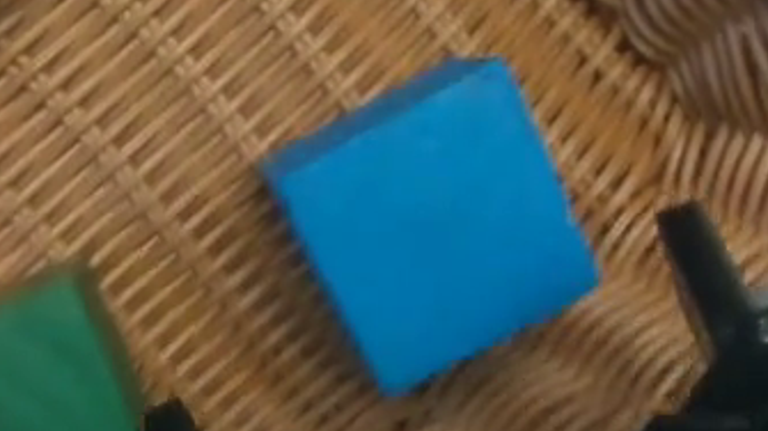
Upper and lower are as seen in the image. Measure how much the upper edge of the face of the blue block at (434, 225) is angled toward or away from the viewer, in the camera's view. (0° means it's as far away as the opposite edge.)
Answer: toward the viewer by 7 degrees
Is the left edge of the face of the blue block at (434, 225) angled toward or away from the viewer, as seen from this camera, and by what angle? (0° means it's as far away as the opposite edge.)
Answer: toward the viewer by 9 degrees
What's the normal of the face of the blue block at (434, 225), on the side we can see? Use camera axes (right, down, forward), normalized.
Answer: (0.12, 0.11, -0.99)
